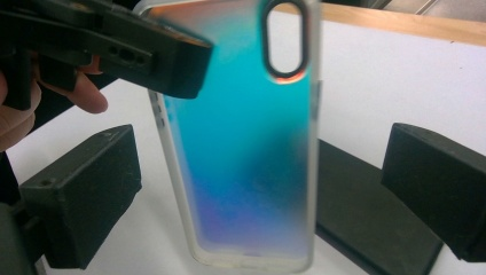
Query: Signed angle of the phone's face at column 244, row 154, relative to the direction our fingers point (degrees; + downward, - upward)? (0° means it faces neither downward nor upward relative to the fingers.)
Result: 9
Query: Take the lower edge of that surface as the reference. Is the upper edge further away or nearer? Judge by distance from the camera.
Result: Nearer
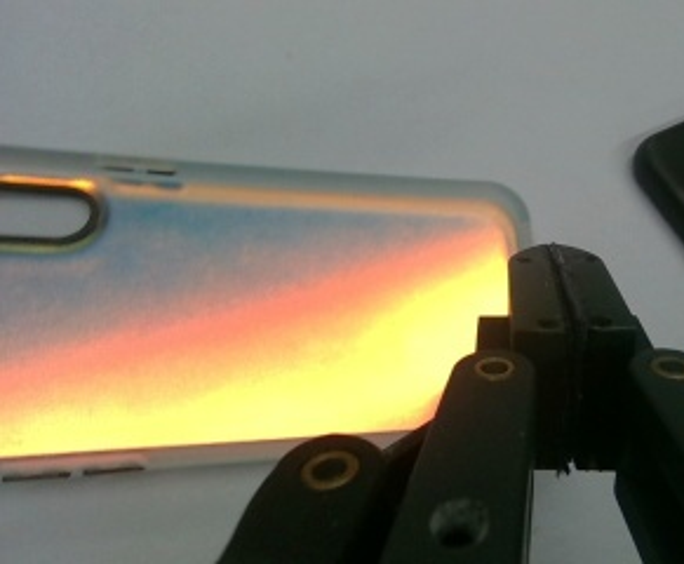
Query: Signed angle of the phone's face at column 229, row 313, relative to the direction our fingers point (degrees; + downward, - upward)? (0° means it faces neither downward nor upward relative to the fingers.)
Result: -41
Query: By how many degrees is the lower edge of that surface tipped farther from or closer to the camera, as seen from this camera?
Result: Closer by 20 deg
